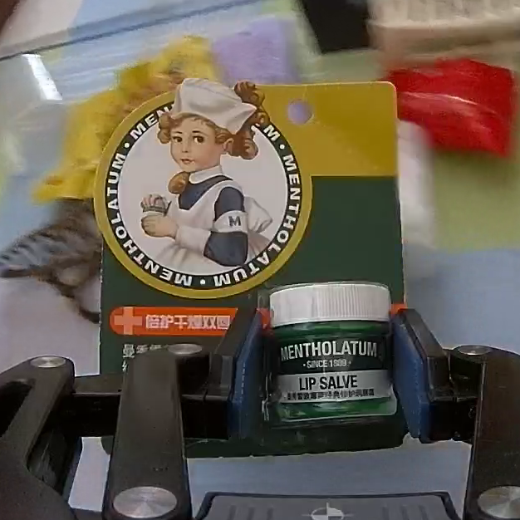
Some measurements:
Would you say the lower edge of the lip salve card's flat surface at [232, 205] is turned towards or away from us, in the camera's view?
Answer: towards
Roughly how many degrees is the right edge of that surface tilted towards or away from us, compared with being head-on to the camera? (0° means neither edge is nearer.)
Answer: 6 deg towards
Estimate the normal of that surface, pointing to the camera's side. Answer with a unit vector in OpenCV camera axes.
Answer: [-0.06, -0.15, -0.99]
